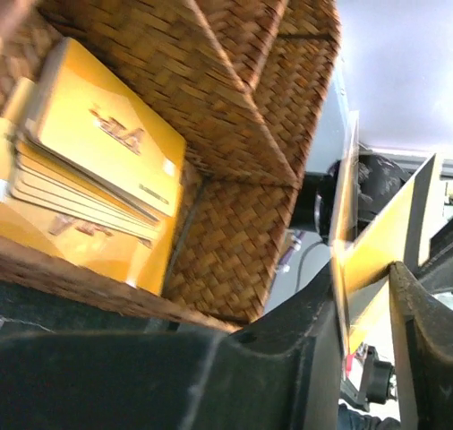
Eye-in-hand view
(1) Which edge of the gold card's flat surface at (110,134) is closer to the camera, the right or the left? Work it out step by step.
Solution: Normal (right, down, forward): [0.87, -0.05, -0.50]
Result: the left edge
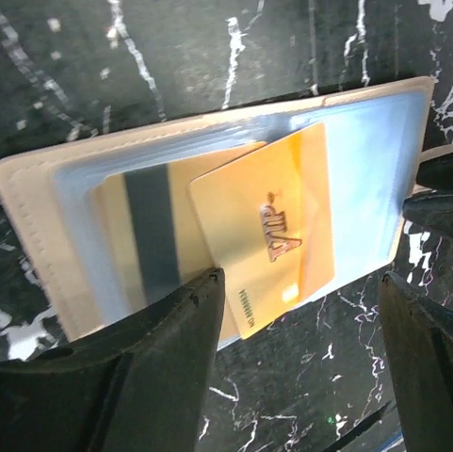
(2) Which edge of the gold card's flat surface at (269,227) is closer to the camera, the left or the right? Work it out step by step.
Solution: Normal (right, down, forward): [0.43, 0.44, -0.79]
Result: the left edge
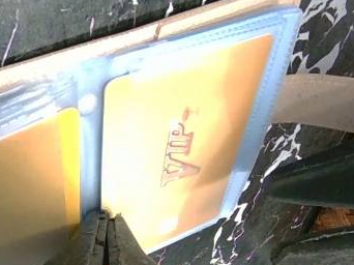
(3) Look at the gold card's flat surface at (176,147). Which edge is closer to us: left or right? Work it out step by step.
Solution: Normal (right, down, forward): [0.59, 0.56, -0.59]
Result: the left edge
